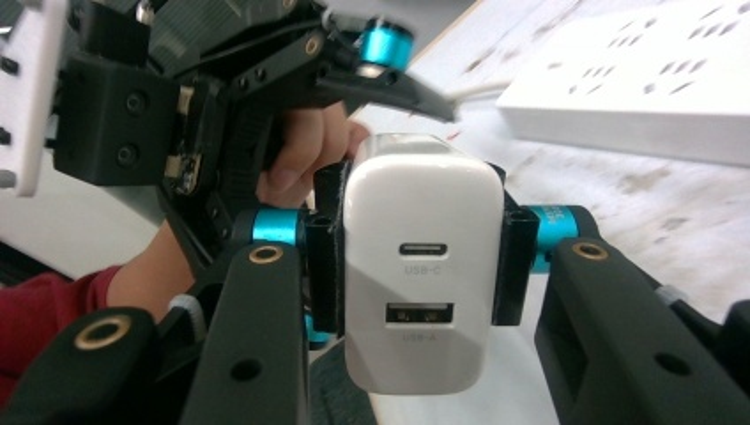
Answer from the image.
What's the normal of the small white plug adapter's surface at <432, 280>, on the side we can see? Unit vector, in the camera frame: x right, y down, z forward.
(-0.02, 0.25, -0.97)
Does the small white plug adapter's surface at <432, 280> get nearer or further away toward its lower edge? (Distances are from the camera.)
further away
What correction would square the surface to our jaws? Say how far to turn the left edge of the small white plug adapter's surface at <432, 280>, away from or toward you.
turn it toward me by 1°
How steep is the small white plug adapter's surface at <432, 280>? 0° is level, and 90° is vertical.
71°
